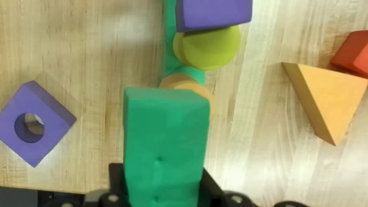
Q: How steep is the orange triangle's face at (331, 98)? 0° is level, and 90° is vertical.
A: 1°.
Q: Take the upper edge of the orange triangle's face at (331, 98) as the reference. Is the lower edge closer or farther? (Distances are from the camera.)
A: Farther.
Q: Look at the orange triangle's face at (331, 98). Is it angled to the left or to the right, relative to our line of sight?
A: Right.
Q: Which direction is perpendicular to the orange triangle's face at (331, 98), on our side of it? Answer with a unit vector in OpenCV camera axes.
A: (0.12, 0.19, -0.97)
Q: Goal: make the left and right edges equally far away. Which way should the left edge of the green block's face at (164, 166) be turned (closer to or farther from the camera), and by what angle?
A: Turn it farther from the camera by 8°.
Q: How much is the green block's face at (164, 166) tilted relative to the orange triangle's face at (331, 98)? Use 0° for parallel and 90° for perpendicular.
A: 6°.
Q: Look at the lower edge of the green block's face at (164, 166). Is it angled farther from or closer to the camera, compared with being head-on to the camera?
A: Farther.
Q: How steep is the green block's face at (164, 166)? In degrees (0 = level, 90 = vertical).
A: 6°.
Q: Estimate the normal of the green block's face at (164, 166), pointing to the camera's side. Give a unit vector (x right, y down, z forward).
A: (0.19, 0.11, -0.97)
